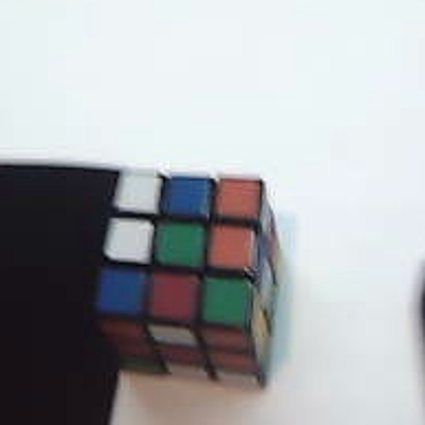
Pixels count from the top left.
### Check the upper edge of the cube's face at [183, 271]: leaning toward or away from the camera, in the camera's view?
Away

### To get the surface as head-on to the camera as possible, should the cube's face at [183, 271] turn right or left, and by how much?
Turn it 10 degrees right

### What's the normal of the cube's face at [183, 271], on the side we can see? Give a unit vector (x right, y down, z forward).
x=-0.14, y=-0.47, z=-0.87

